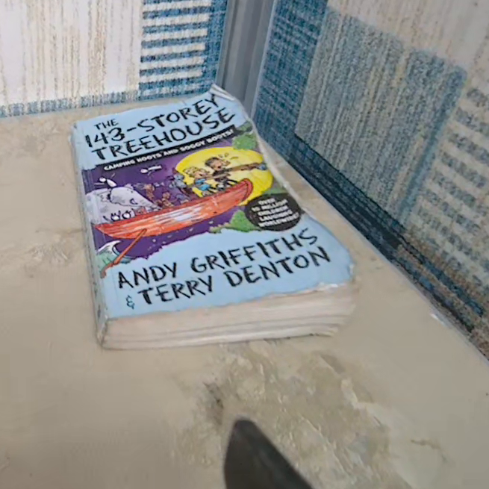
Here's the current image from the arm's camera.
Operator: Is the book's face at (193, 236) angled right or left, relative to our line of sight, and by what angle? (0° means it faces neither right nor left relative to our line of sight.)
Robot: right by 3 degrees
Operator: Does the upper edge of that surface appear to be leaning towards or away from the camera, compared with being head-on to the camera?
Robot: away
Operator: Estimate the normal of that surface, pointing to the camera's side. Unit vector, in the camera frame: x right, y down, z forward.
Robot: x=0.09, y=-0.74, z=-0.66
